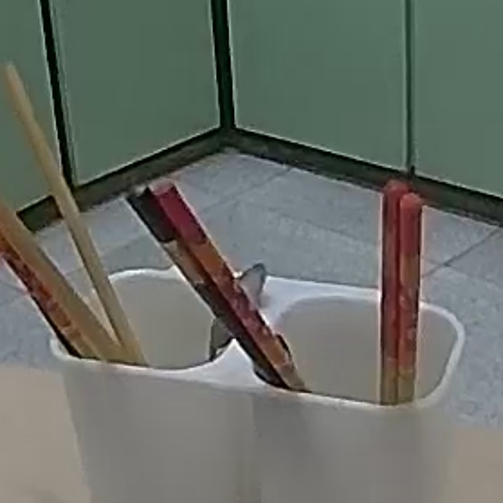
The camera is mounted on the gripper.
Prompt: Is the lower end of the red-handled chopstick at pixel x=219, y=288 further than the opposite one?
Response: yes

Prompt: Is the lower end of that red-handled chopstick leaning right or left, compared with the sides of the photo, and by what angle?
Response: right by 37 degrees

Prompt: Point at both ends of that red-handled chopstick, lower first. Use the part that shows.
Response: x=297, y=392 and x=142, y=185

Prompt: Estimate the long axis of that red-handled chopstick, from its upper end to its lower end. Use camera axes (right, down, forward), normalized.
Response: (0.43, 0.62, 0.66)

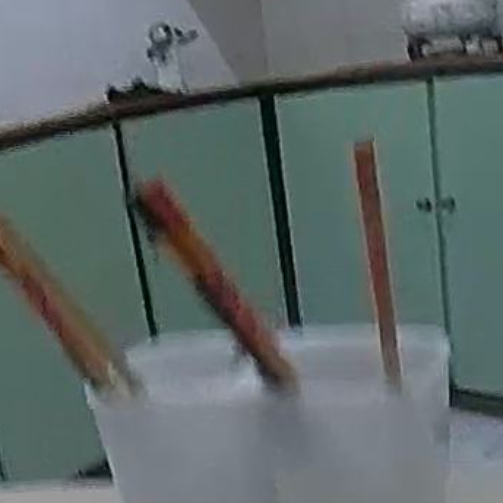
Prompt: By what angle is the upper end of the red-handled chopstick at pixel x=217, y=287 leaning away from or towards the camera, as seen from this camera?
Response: towards by 26 degrees

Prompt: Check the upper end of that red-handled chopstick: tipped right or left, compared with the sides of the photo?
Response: left

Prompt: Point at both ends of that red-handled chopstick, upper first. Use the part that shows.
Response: x=141, y=184 and x=292, y=390

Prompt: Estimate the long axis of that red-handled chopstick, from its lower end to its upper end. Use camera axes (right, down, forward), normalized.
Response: (-0.51, -0.76, -0.41)

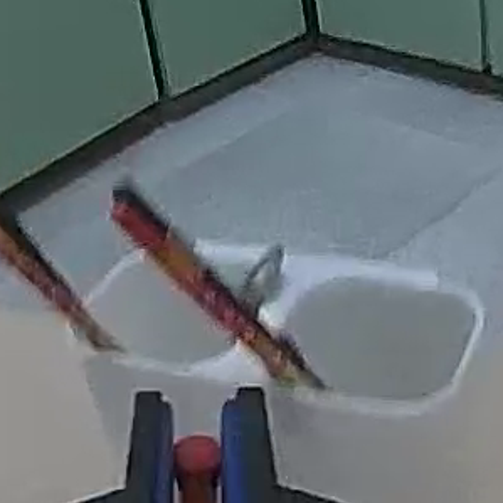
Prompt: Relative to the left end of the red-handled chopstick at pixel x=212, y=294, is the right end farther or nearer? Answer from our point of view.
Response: farther

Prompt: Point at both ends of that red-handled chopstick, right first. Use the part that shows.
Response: x=316, y=393 and x=109, y=193

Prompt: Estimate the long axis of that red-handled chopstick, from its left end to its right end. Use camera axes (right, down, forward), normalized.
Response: (0.52, 0.55, 0.65)

